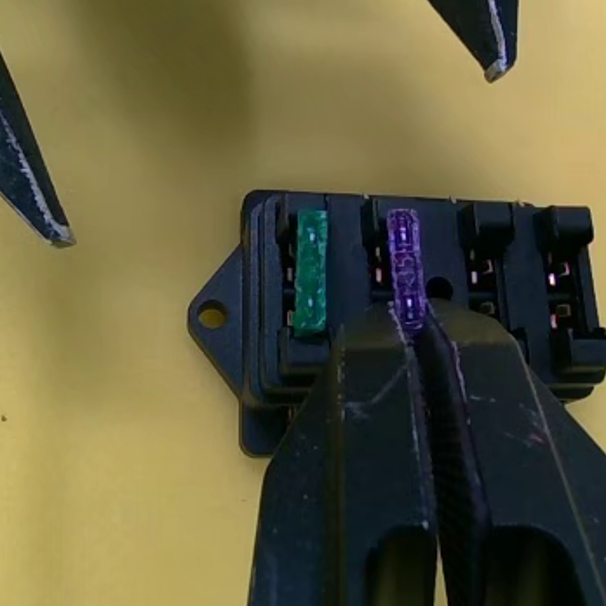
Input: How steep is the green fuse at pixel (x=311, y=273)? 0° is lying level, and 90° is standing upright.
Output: 1 degree
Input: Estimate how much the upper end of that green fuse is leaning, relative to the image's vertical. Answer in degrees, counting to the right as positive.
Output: 2
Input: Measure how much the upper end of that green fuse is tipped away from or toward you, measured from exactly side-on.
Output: away from me by 17 degrees
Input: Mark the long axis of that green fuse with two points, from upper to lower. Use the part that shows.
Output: (x=313, y=211) and (x=309, y=335)
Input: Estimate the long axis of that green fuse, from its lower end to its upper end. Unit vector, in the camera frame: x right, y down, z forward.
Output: x=0.03, y=-0.97, z=0.24
